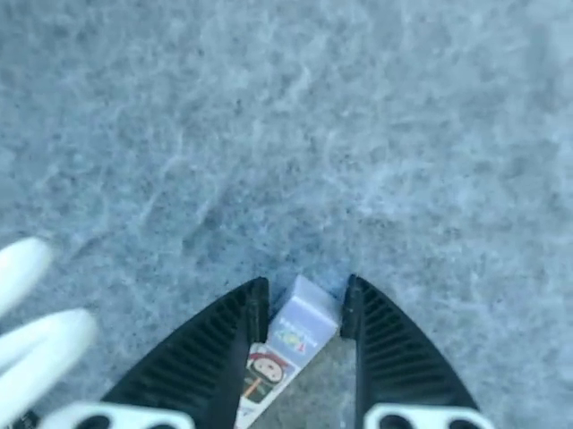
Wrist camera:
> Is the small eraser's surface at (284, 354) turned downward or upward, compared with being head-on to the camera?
Downward.
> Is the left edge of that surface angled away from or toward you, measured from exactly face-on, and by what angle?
15 deg away from me.
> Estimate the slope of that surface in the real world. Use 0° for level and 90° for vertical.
3 deg.
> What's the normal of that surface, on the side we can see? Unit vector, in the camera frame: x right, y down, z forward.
[-0.22, 0.27, -0.94]
